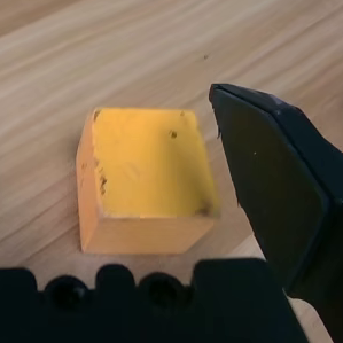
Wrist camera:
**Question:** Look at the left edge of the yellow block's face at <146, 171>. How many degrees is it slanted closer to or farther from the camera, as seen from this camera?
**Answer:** closer to the camera by 16 deg

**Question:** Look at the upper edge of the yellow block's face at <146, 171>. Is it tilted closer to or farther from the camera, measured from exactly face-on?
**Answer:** farther from the camera

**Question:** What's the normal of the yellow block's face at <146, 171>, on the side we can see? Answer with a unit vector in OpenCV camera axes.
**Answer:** x=0.29, y=-0.44, z=-0.85

